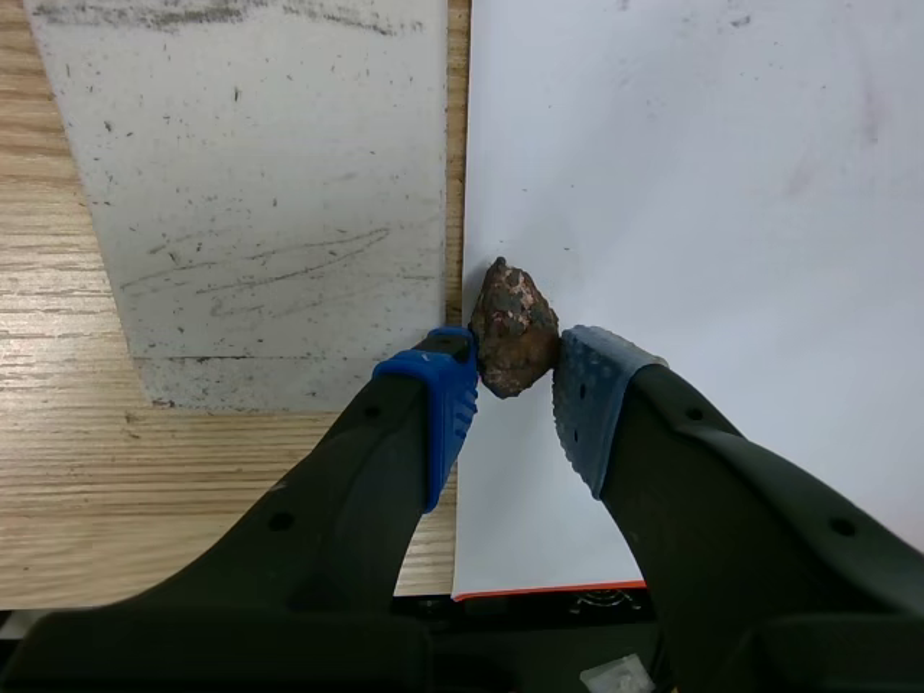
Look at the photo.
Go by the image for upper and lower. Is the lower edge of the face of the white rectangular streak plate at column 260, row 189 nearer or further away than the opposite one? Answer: Further away.
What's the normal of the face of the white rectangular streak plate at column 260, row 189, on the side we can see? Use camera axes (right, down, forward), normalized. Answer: [0.06, 0.50, -0.86]
